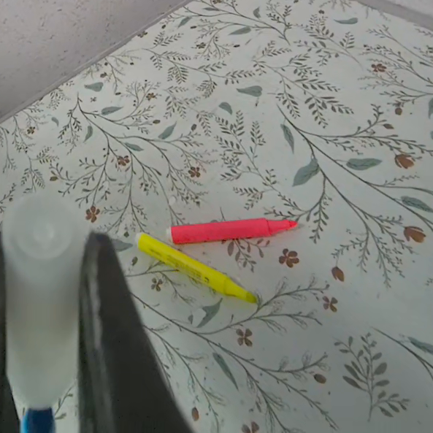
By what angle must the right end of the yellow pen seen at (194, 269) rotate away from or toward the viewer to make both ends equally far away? Turn it away from the viewer by 21 degrees
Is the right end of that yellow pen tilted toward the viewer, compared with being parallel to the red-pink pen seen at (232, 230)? Yes
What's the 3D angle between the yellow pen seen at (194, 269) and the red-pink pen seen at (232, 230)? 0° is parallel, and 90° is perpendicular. 31 degrees
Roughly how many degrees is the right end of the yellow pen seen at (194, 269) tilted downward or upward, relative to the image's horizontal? Down by 28 degrees
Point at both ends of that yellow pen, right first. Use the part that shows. (257, 302) and (137, 238)
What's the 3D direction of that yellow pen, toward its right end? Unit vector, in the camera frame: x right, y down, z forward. (0.89, 0.30, -0.34)
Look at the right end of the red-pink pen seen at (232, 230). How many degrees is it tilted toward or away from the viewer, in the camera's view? Toward by 3 degrees
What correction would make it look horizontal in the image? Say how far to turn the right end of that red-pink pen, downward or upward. Turn it down by 5 degrees
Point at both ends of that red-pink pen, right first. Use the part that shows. (297, 224) and (171, 235)
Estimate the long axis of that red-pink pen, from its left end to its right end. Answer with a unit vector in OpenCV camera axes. (0.99, -0.15, -0.08)
